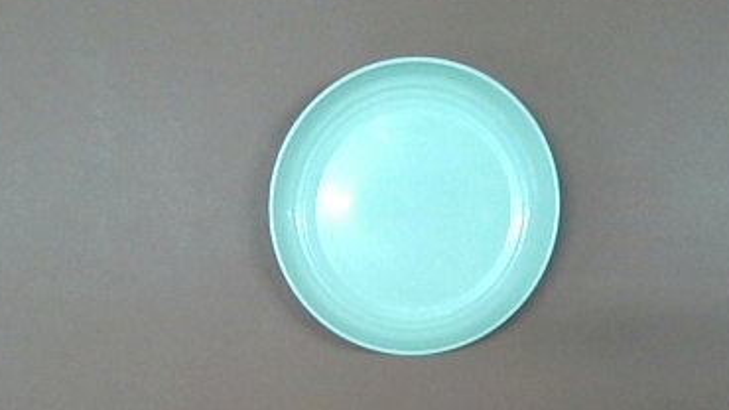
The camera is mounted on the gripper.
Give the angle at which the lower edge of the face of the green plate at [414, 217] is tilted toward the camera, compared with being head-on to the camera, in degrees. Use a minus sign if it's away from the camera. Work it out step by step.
Normal (right, down, forward): [-0.02, -0.06, -1.00]
Result: 3
